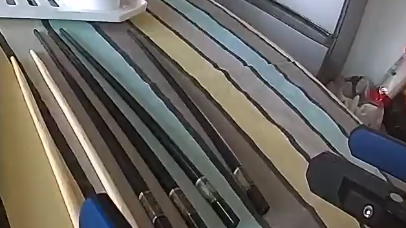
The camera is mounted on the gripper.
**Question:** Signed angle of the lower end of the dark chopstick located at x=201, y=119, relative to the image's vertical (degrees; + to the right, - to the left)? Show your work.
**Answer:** Ends: lower x=260, y=218; upper x=132, y=26
Result: 34

